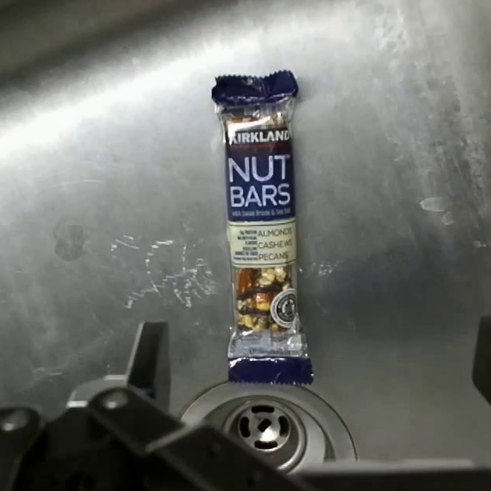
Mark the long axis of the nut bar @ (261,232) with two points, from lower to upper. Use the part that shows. (267,385) and (255,73)
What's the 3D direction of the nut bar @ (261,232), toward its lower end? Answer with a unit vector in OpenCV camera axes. (0.05, 0.98, 0.18)
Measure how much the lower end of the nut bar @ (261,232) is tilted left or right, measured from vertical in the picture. Right by 2°
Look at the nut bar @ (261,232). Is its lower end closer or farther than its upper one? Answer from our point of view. Farther
